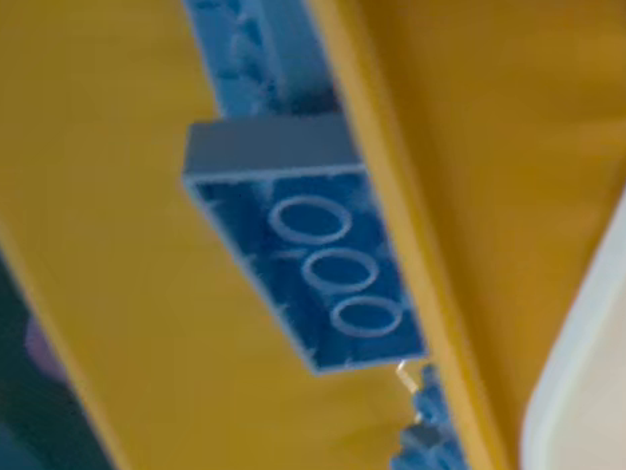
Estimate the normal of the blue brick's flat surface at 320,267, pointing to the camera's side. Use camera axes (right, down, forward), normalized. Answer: (-0.28, 0.57, -0.77)
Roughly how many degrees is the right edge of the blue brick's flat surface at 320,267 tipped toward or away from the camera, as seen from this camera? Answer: Toward by 20°
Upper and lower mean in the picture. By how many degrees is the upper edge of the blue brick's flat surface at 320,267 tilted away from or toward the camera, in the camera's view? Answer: Toward by 38°
